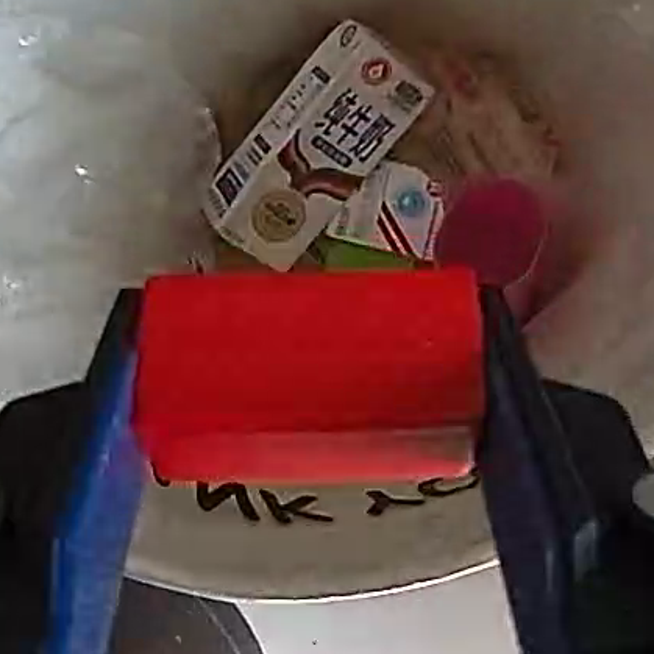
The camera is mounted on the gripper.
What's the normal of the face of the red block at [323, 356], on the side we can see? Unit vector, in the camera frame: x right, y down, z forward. (0.01, -0.34, -0.94)
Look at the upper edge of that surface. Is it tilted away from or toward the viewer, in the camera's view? away
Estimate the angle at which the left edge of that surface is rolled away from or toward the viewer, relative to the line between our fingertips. 1 degree away
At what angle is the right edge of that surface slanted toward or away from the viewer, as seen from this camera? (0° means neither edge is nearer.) 0 degrees
